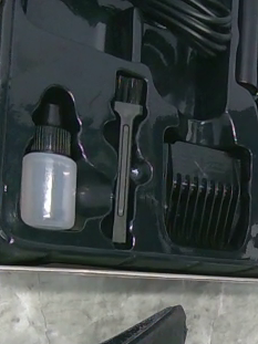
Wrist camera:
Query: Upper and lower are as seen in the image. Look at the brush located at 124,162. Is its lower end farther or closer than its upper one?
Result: Closer.
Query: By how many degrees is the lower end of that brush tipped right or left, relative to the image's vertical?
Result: Left by 4 degrees.
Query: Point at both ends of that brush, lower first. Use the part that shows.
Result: 118,243 and 131,76
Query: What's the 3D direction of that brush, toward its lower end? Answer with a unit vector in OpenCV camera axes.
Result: (-0.10, 0.97, -0.22)
